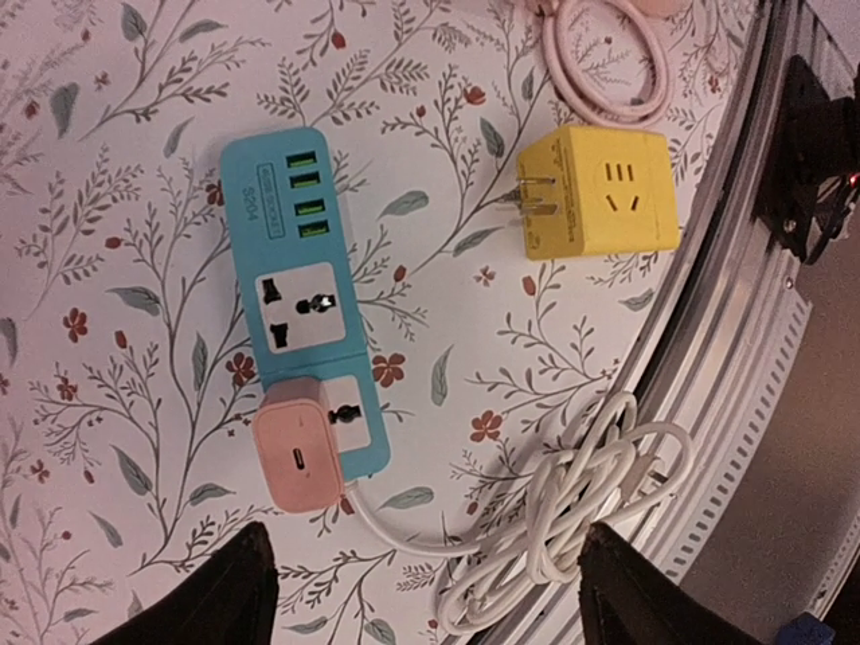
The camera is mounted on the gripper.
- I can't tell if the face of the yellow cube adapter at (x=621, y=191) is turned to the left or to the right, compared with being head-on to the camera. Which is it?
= right
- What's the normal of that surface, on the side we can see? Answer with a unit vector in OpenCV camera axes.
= [0.24, 0.08, -0.97]
